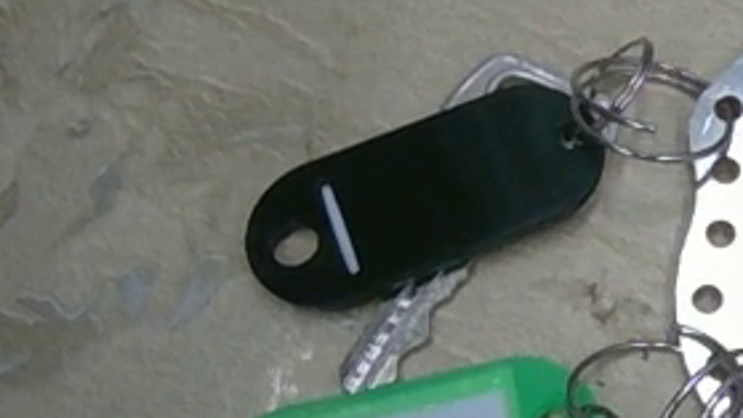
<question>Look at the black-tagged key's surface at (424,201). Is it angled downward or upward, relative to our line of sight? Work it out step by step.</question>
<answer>Normal (right, down, forward): x=-0.25, y=-0.34, z=-0.91
Result: upward</answer>
